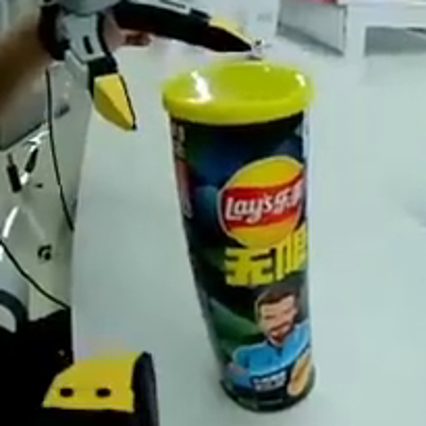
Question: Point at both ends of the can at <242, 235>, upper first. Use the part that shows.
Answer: <231, 57> and <274, 410>

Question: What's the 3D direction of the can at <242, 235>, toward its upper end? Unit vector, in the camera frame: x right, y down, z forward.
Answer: (-0.11, -0.86, -0.50)

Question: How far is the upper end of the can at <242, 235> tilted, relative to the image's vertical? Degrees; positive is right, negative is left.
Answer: -7

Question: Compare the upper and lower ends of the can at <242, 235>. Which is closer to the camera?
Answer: the upper end

